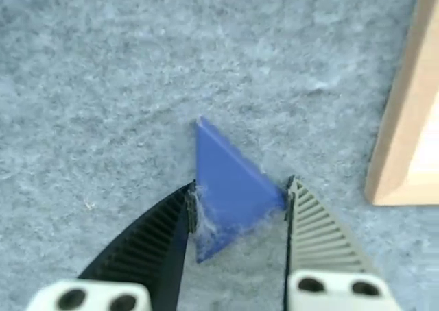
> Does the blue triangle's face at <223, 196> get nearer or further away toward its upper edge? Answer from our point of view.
nearer
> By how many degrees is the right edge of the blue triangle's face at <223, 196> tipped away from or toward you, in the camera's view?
toward by 6°
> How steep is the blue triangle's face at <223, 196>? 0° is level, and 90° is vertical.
8°
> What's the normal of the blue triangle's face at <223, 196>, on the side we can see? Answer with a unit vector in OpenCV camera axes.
x=-0.09, y=0.44, z=-0.89
